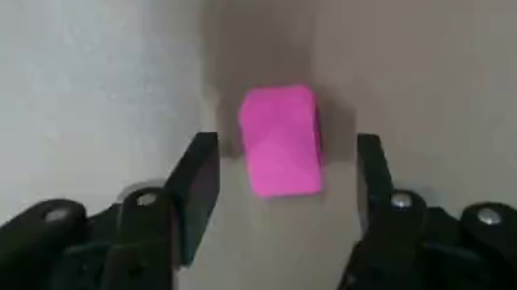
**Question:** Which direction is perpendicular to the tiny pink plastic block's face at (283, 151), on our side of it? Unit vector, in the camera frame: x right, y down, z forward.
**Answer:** x=-0.16, y=0.45, z=-0.88

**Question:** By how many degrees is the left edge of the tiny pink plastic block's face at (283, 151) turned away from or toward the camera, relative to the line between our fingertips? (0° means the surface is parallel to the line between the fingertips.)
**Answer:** Away by 2°

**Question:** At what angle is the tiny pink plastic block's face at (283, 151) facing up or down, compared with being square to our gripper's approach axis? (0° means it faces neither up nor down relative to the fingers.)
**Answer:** Down by 3°

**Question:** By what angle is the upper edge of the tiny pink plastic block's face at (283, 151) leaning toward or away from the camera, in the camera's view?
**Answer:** Toward by 28°

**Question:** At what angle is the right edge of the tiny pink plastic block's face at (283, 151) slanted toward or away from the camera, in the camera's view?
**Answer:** Toward by 7°

